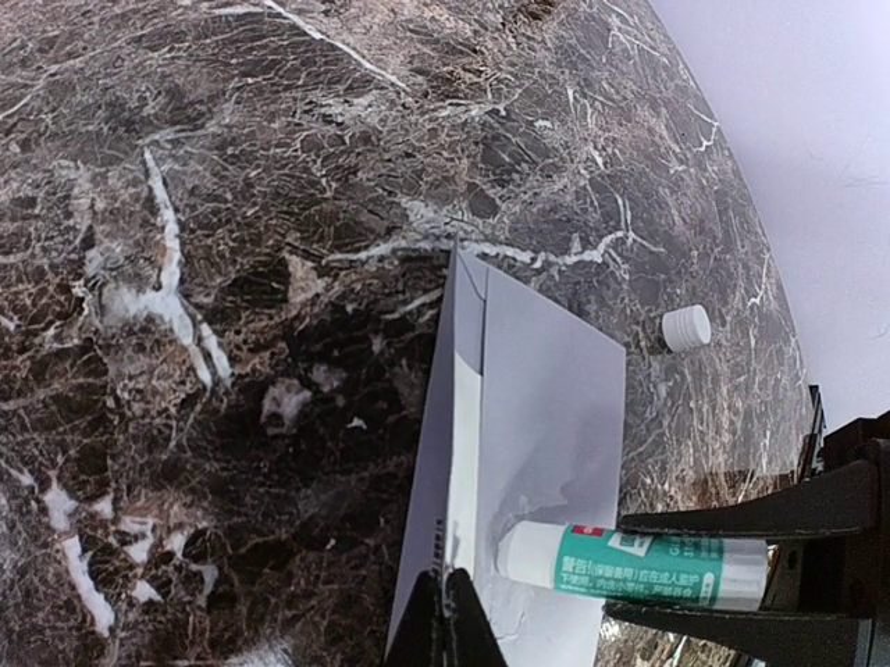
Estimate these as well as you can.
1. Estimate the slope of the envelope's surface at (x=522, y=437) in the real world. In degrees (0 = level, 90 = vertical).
2°
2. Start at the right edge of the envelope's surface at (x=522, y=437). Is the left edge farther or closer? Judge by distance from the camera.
closer
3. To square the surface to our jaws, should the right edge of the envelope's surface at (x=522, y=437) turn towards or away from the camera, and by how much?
turn it towards the camera by 38°
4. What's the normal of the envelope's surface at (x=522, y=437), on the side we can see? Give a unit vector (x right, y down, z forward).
(0.62, -0.22, -0.75)
